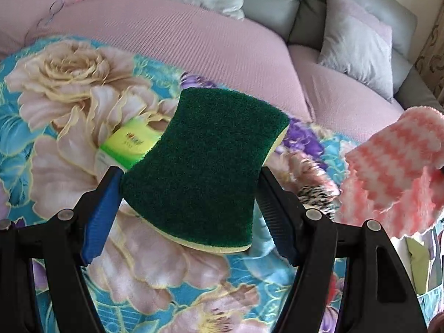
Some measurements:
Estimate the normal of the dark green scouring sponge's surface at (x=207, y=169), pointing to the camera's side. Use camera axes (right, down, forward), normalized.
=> x=0.02, y=-0.48, z=-0.87
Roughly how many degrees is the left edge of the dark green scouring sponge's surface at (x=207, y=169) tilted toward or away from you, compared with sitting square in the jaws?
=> 7 degrees away
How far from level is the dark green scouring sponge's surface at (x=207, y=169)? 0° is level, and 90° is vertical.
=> 21 degrees
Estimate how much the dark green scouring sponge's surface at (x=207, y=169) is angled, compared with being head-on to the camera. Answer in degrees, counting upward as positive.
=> 28
